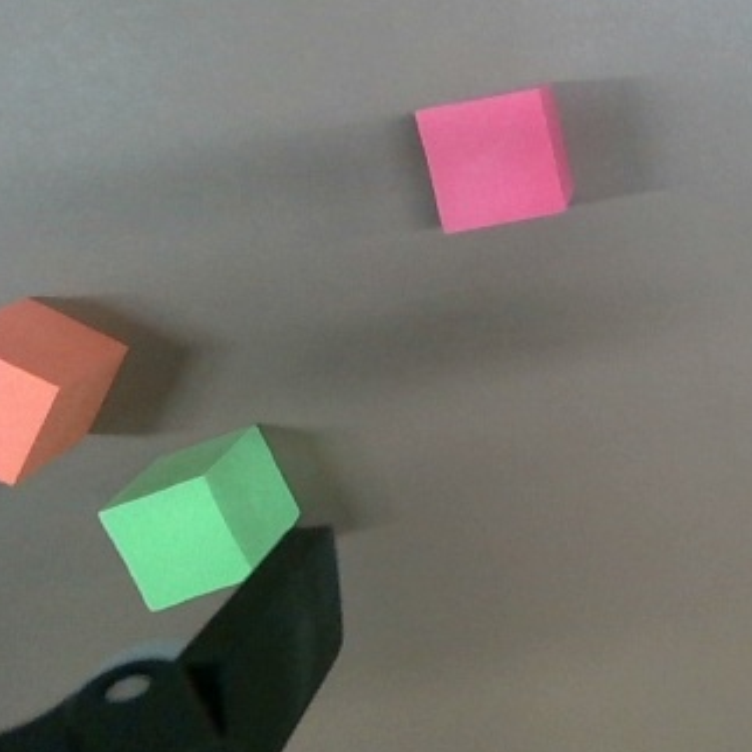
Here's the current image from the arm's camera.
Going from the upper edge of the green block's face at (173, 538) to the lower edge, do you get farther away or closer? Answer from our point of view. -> Farther away.
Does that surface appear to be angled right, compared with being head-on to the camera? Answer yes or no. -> No.
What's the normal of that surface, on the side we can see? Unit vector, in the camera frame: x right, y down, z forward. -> x=-0.27, y=0.32, z=-0.91
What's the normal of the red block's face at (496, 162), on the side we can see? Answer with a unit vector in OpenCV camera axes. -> x=-0.30, y=0.32, z=-0.90
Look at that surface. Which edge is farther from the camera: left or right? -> Left.
